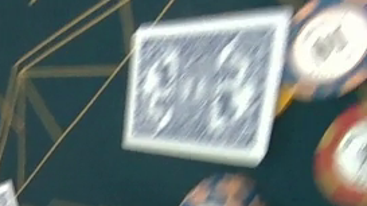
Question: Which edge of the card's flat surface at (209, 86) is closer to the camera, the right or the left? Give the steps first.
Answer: Normal (right, down, forward): [-0.63, -0.01, -0.78]
Result: the right edge

